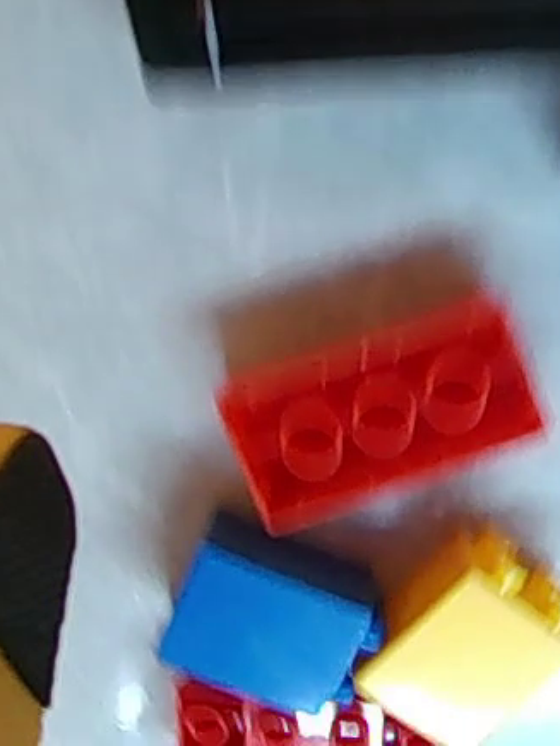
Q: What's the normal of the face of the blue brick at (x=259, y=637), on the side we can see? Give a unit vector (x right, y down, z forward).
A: x=-0.11, y=0.22, z=-0.97
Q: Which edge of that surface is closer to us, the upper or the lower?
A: The upper edge
